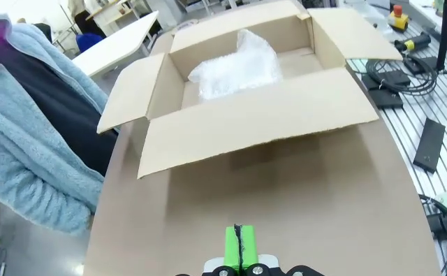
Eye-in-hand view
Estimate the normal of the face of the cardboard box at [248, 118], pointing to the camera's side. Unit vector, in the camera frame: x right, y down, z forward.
[-0.32, -0.65, -0.69]
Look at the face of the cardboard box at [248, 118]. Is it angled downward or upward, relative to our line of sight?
Up.
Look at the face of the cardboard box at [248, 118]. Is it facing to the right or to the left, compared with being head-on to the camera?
Left.
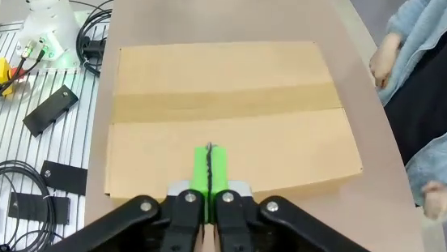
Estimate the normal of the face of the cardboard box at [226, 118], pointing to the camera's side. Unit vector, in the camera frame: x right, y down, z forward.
[0.11, -0.47, -0.88]
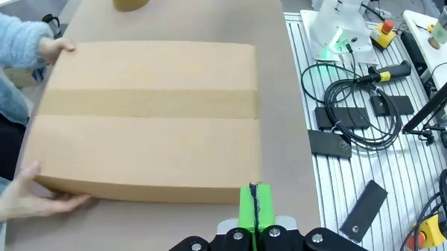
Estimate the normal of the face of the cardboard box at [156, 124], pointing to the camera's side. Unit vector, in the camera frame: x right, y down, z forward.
[0.03, -0.45, -0.89]
